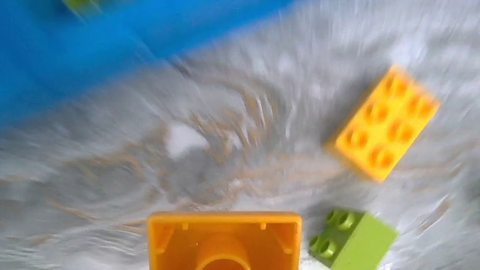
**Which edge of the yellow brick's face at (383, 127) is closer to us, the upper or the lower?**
lower

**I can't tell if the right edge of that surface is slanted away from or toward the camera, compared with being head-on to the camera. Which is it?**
away

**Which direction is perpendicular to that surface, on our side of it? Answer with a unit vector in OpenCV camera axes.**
x=0.10, y=-0.13, z=-0.99

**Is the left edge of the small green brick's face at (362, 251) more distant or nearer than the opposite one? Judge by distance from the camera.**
nearer

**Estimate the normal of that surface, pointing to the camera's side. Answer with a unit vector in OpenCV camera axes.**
x=0.12, y=-0.15, z=-0.98

